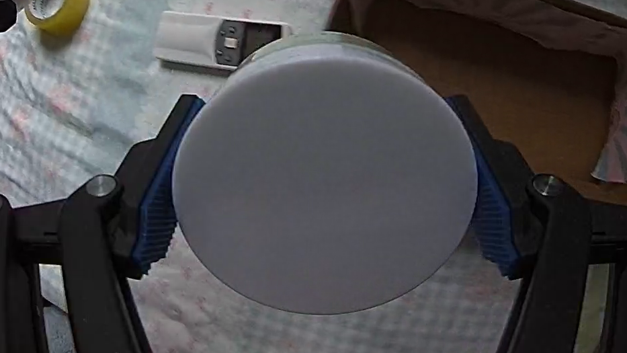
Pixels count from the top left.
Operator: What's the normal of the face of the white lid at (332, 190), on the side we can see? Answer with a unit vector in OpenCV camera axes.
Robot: (0.00, 0.37, -0.93)
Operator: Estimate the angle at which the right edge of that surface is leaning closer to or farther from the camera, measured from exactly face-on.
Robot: 3 deg farther
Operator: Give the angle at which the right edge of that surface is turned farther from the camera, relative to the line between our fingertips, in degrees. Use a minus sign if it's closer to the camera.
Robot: 1
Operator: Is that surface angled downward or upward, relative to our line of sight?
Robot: down
